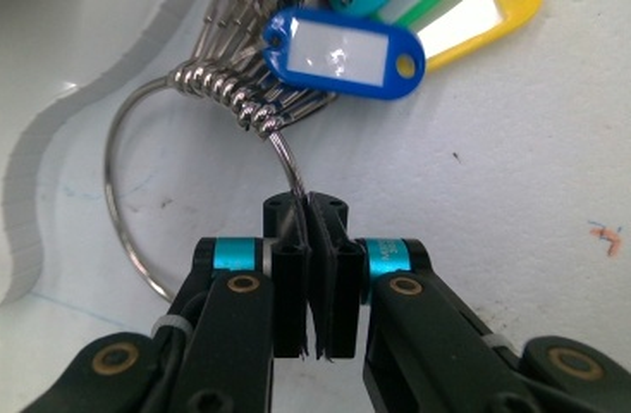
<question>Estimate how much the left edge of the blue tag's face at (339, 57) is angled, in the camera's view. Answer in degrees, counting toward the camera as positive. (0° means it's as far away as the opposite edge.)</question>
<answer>5</answer>
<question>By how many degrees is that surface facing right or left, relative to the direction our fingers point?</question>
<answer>left by 6 deg</answer>
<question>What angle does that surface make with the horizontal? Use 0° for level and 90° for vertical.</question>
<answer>6 deg</answer>
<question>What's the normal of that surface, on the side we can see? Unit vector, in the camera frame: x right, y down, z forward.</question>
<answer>(0.02, 0.24, -0.97)</answer>
